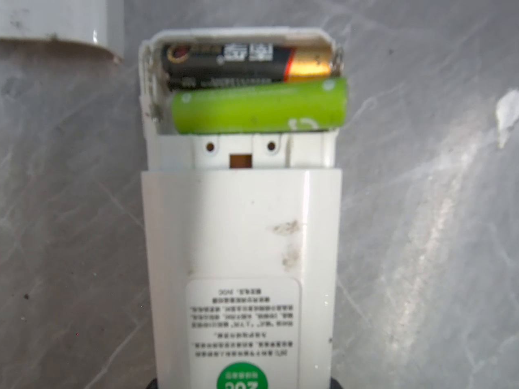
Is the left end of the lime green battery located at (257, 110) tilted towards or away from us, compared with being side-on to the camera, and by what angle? 3 degrees away.
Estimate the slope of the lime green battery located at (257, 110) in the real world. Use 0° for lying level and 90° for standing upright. 3 degrees.
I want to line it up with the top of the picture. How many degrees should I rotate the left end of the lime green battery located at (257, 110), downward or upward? Turn it 3 degrees up.
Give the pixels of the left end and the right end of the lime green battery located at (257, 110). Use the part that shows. (172, 115) and (346, 104)
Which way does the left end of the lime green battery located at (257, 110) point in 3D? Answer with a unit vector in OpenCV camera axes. [-1.00, 0.02, 0.05]
